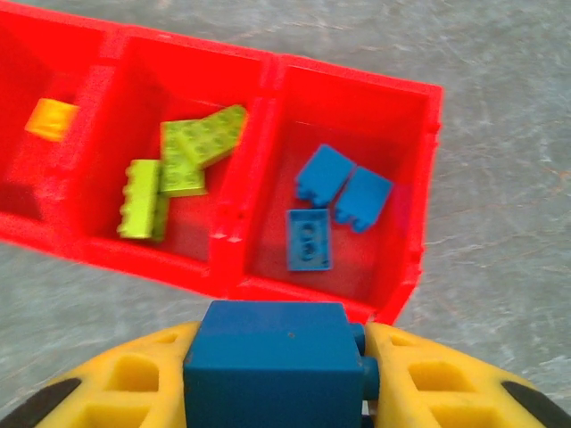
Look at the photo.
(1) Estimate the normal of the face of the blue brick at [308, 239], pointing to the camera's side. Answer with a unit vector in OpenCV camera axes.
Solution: x=-0.08, y=-0.18, z=-0.98
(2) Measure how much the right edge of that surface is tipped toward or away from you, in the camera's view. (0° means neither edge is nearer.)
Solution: toward by 1°
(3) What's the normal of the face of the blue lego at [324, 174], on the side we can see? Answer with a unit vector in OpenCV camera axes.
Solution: x=0.01, y=-0.22, z=-0.98
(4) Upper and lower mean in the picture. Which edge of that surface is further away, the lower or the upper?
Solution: upper
